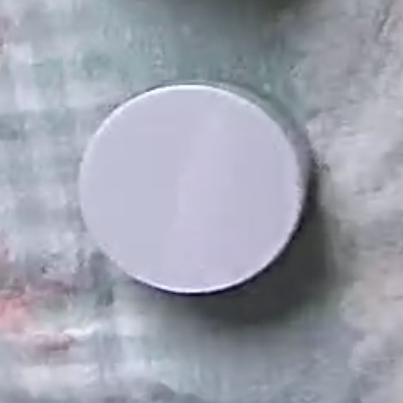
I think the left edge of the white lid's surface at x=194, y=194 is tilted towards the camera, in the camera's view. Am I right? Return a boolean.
false
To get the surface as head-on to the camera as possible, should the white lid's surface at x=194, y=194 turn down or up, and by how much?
turn it up by 10°
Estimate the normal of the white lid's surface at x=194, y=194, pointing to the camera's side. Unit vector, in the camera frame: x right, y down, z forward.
(-0.15, 0.18, -0.97)
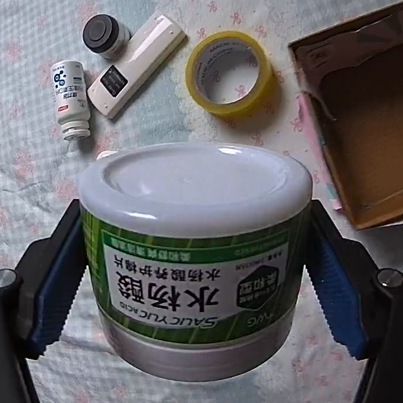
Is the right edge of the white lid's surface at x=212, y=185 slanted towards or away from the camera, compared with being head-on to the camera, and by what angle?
towards by 3°
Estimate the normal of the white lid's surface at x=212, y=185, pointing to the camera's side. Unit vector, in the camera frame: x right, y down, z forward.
(-0.03, -0.90, -0.44)
